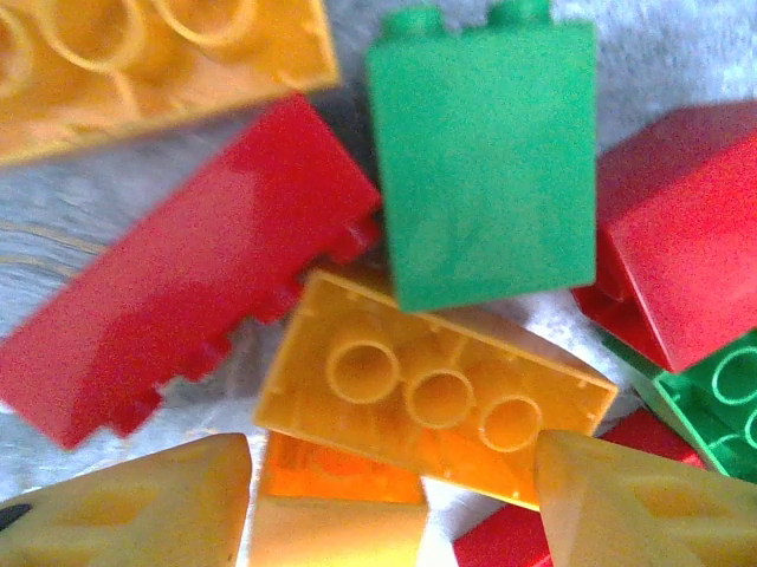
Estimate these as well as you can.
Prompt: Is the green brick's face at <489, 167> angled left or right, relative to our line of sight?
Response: Right

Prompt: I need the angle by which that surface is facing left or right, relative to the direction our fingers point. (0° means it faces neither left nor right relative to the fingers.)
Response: Right by 7°

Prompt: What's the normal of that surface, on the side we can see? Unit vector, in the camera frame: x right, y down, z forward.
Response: x=0.09, y=0.29, z=-0.95

